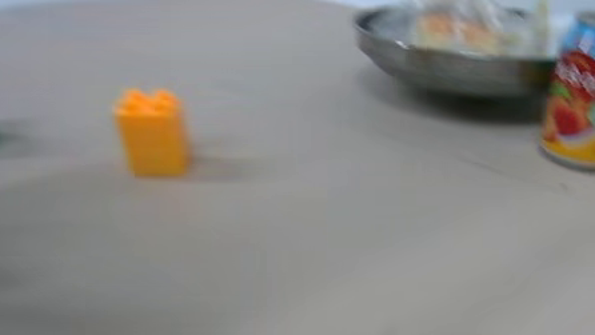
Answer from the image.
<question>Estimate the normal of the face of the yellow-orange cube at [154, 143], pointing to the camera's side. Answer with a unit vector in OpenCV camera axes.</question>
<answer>x=0.03, y=0.34, z=-0.94</answer>
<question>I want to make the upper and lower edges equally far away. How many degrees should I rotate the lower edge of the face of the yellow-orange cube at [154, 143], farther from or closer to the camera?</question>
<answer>Turn it 18 deg closer to the camera</answer>
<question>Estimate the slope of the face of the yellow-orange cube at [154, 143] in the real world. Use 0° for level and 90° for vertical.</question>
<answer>86 deg</answer>
